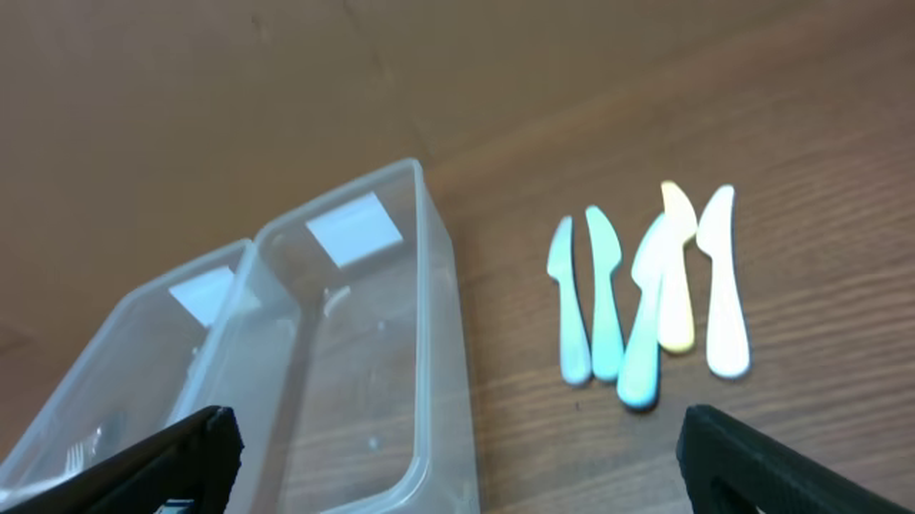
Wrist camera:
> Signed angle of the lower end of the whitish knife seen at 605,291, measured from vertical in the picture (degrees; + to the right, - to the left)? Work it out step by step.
Ends: lower 607,380; upper 603,205
Result: 1
